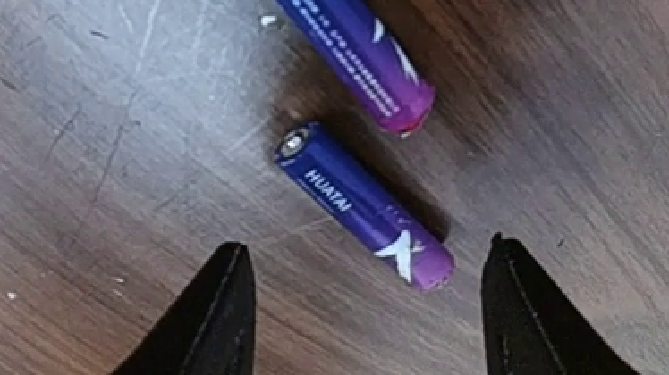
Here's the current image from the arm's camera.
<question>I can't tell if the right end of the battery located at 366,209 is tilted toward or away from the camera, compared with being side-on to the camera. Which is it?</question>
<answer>Away</answer>
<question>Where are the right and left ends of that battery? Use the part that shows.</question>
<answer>448,280 and 287,136</answer>
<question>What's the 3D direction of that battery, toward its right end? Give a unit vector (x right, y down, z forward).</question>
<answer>x=0.64, y=0.60, z=0.49</answer>
